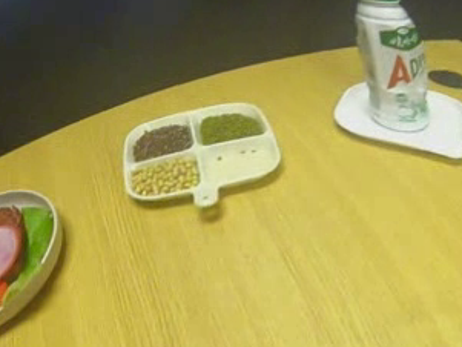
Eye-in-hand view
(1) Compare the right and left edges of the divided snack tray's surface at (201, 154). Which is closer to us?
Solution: right
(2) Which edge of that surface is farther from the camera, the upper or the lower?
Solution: upper
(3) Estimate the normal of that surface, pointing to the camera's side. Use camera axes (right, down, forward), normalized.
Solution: x=-0.21, y=-0.76, z=-0.62
